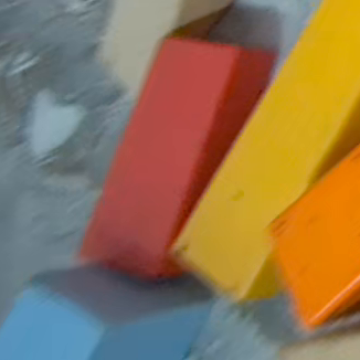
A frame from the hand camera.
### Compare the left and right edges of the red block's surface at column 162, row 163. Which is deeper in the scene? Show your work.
Normal (right, down, forward): x=-0.75, y=-0.04, z=-0.67
Result: left

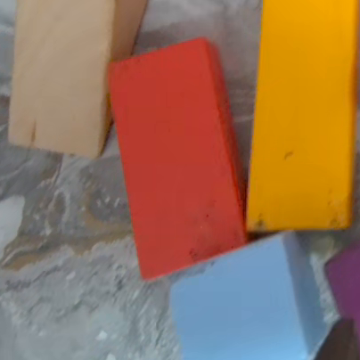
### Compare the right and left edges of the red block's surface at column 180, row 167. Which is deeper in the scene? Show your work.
Normal (right, down, forward): x=-0.36, y=-0.01, z=-0.93
Result: left

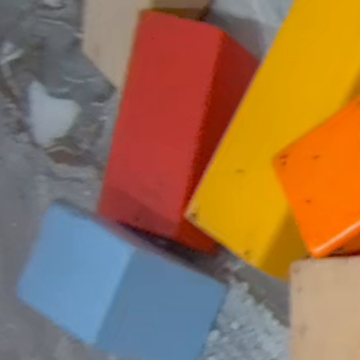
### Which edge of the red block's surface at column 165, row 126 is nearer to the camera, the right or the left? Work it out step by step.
Normal (right, down, forward): x=-0.70, y=-0.34, z=-0.63
Result: right

